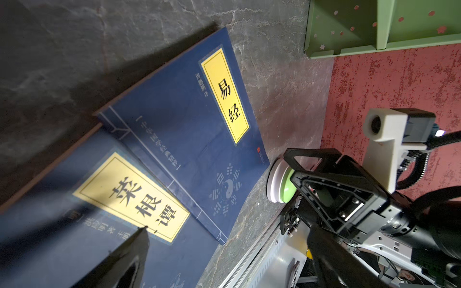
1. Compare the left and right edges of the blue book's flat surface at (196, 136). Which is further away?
The right edge
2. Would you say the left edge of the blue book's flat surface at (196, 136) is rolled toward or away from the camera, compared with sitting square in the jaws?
Toward the camera
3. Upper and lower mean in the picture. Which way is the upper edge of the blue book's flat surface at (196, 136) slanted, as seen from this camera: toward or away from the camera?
Toward the camera
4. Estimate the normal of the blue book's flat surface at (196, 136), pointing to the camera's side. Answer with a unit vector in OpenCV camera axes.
x=0.76, y=0.16, z=-0.63
